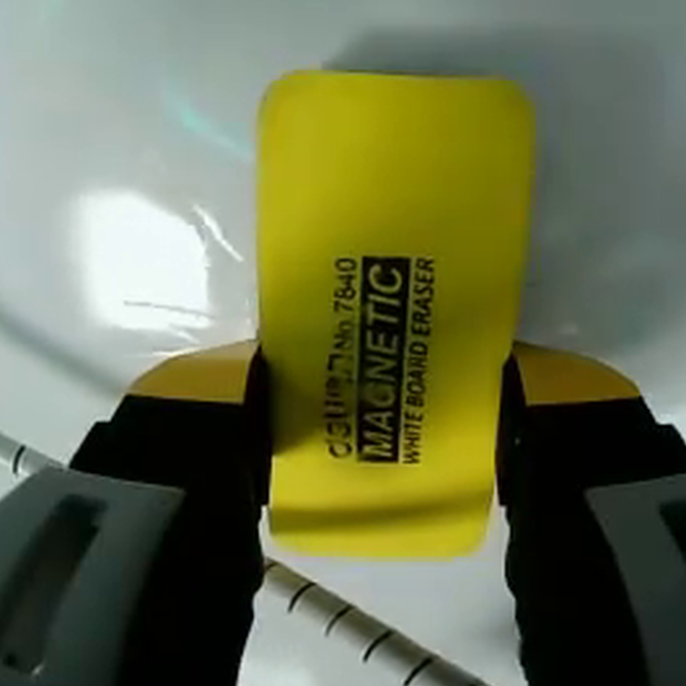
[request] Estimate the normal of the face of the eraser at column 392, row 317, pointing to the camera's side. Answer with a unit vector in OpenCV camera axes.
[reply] x=-0.07, y=0.36, z=-0.93
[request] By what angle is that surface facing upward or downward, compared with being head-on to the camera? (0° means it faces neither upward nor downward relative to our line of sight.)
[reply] 19° down
